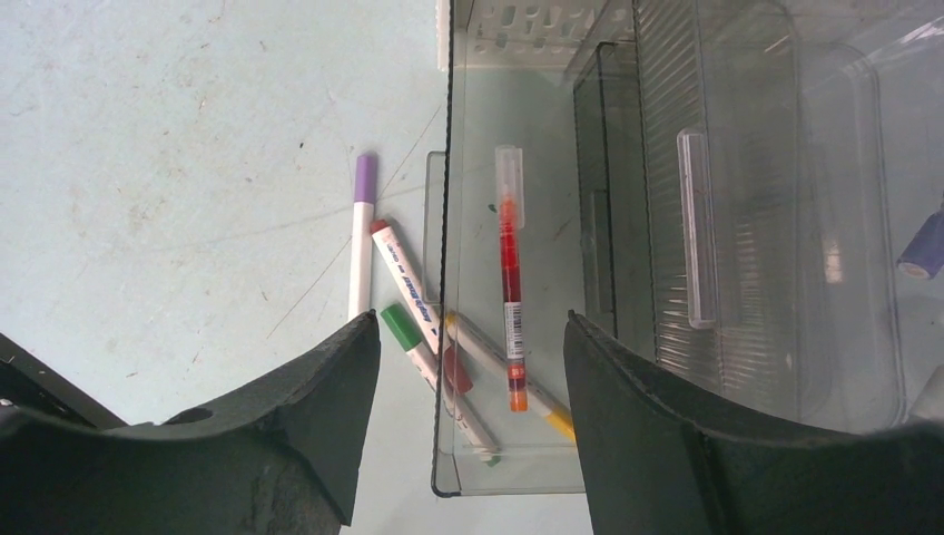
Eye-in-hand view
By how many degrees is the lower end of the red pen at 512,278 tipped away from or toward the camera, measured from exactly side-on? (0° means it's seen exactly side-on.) 2 deg toward the camera.
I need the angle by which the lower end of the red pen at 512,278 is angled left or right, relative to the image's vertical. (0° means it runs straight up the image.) 2 deg right.
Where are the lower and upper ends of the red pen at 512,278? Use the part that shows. 516,411 and 507,146
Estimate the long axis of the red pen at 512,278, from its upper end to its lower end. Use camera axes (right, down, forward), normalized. x=0.03, y=1.00, z=-0.06
